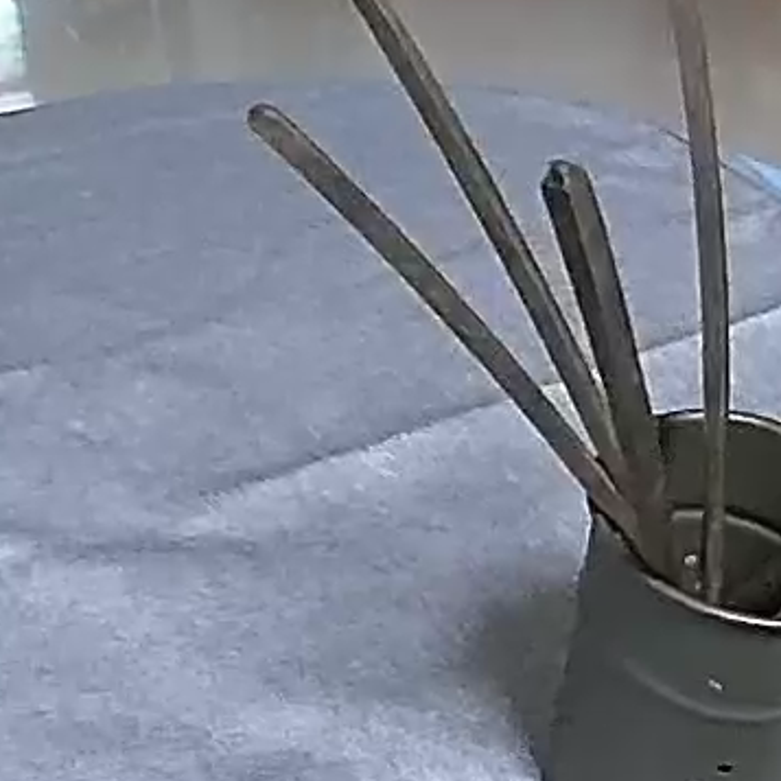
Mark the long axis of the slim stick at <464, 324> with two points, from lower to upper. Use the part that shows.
<657, 557> and <256, 104>
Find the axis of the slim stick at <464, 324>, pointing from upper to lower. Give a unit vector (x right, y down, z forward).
[0.63, 0.66, 0.41]
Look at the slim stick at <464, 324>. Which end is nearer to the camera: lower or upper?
upper
